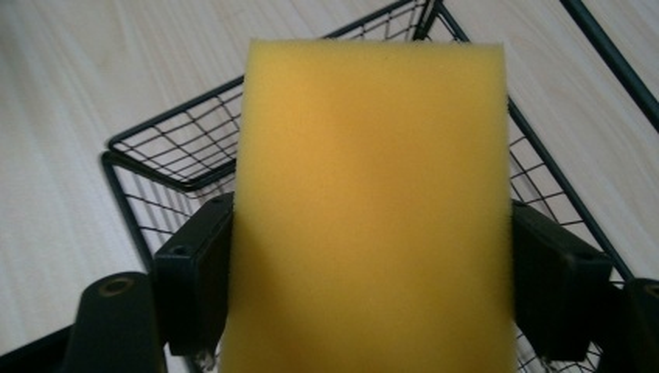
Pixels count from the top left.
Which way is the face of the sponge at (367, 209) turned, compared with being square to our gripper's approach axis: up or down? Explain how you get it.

Normal (right, down, forward): [-0.01, -0.11, -0.99]
Fingers: [-0.01, -0.29, 0.96]
Result: Up.

